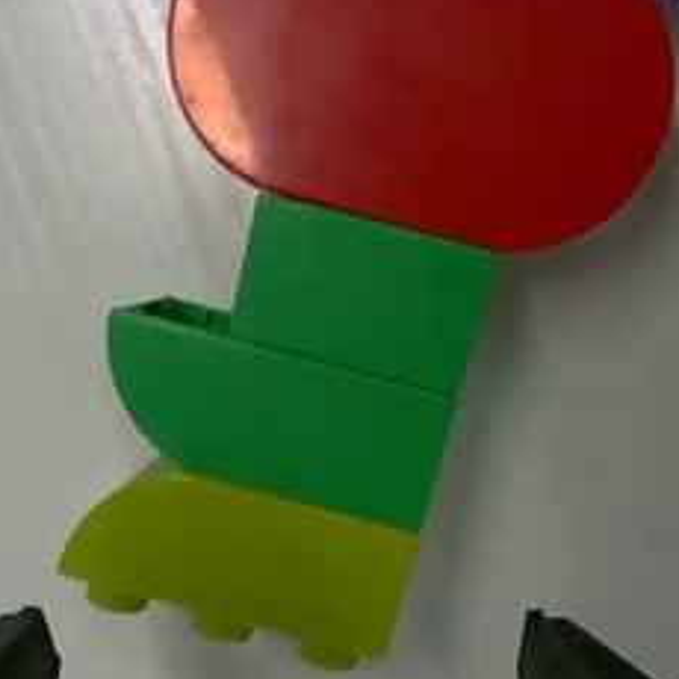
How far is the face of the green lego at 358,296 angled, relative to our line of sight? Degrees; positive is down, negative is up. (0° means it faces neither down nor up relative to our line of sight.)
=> 5
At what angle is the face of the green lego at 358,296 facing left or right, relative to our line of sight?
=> Left by 3°.
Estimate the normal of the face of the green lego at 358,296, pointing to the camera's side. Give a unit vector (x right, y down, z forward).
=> [-0.08, 0.11, -0.99]
